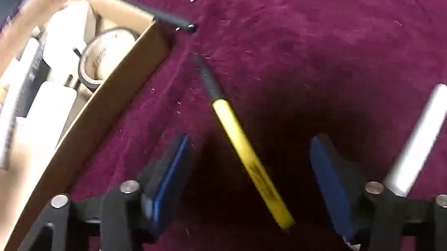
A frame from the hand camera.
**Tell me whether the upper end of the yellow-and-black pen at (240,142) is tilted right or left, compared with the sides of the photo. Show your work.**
Ends: upper (195,53); lower (288,228)
Result: left

